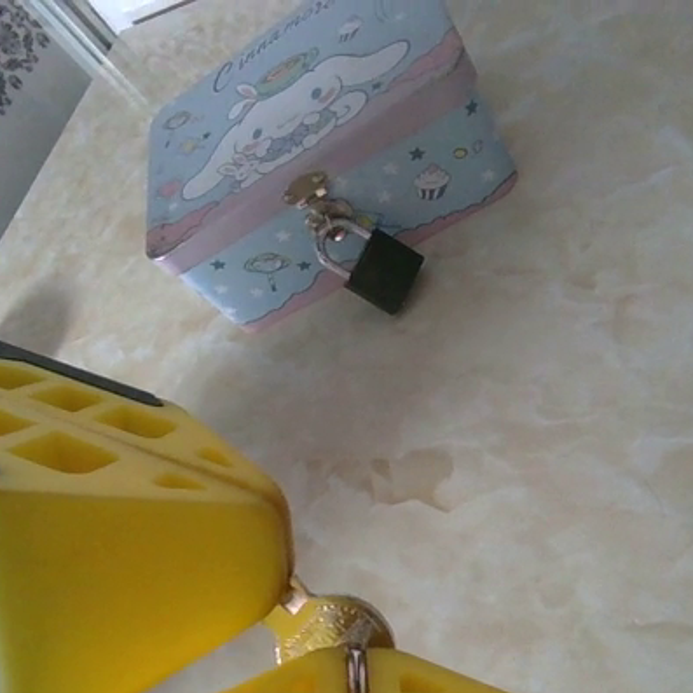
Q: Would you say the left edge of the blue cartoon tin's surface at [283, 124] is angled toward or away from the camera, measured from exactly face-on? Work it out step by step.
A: Normal (right, down, forward): [-0.51, -0.49, -0.70]
Result: Away.
